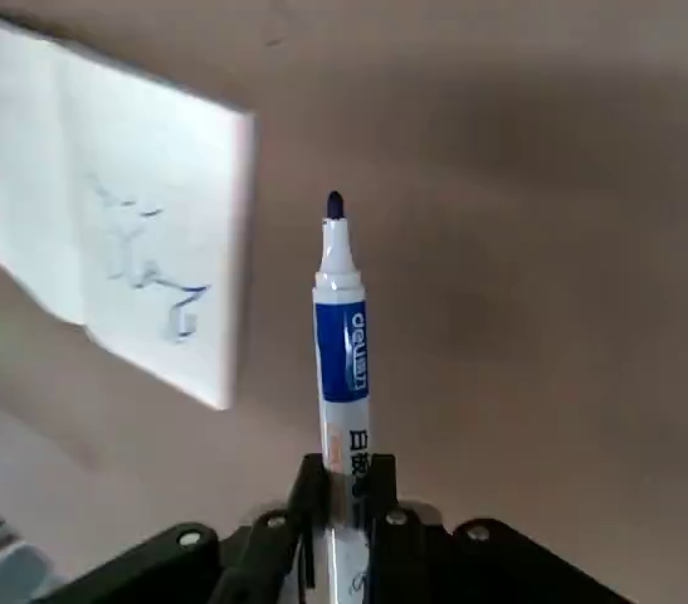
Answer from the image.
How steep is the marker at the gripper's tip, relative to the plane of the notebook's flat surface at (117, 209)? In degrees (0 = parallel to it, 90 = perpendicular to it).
12°
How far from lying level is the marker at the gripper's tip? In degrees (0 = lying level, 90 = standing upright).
12°
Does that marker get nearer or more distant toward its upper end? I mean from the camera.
nearer
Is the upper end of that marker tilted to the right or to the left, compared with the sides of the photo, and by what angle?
to the left by 2°
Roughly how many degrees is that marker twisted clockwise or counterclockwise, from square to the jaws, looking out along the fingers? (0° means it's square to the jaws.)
counterclockwise by 1°
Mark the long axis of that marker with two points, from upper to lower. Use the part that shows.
(335, 191) and (352, 603)
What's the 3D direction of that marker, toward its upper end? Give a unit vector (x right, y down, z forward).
[-0.04, -0.98, -0.17]
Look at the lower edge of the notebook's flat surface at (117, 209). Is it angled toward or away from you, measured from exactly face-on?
away from me
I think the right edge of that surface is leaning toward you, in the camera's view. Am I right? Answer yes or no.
yes
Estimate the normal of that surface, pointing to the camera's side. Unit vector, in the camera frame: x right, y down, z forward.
[-0.51, 0.37, -0.78]
